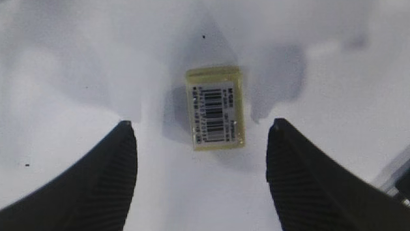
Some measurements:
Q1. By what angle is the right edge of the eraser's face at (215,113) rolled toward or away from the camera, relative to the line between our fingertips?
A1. 3 degrees toward

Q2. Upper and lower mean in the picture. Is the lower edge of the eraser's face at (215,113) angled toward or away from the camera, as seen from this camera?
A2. away

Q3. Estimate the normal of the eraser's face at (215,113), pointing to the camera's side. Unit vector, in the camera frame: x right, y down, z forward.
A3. [-0.02, 0.37, -0.93]

